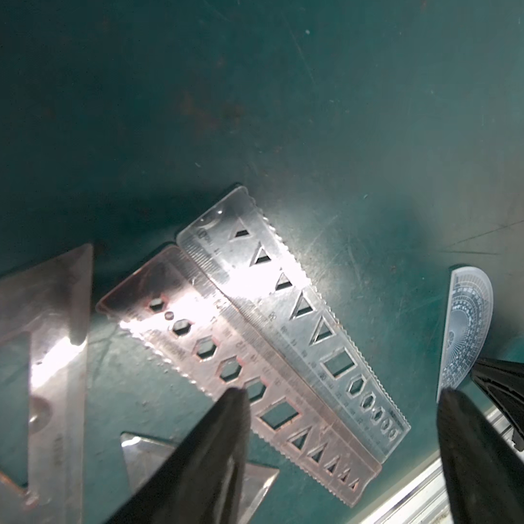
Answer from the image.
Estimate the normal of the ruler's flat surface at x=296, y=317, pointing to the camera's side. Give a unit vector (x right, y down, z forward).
x=0.34, y=0.35, z=-0.87
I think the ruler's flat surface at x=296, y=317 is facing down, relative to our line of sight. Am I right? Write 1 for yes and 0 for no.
1
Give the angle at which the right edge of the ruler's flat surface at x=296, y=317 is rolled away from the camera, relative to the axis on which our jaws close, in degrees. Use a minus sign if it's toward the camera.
33
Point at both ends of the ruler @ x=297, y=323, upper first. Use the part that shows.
x=205, y=210 and x=397, y=445
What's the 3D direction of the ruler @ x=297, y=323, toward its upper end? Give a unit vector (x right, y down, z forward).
x=-0.55, y=-0.68, z=-0.49
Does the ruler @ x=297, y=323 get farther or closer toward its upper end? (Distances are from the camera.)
closer
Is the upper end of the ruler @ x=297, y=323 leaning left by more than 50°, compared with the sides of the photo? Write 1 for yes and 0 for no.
0
